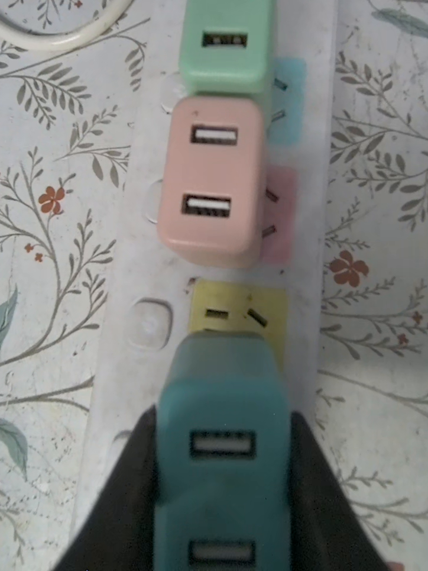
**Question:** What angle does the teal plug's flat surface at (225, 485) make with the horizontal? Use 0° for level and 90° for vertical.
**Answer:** 9 degrees

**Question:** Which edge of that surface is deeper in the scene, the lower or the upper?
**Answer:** the lower edge

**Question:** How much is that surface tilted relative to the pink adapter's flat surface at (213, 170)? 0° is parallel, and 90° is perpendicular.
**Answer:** 8 degrees

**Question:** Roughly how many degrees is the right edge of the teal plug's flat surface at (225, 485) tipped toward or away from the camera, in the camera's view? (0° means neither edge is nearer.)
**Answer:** 0 degrees

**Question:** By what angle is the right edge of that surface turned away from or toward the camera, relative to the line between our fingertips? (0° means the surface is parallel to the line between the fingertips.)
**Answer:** 1 degree toward the camera

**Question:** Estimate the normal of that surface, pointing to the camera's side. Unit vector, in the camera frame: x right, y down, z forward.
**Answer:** (-0.03, 0.10, -0.99)

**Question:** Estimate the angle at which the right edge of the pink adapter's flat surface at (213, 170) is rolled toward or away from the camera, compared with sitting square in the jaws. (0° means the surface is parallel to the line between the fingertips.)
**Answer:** 6 degrees toward the camera

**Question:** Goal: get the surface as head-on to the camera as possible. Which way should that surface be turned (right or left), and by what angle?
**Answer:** turn it 7 degrees right

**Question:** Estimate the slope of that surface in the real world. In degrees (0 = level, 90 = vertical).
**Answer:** 1 degree

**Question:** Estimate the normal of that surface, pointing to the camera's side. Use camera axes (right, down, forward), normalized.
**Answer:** (-0.12, -0.01, -0.99)

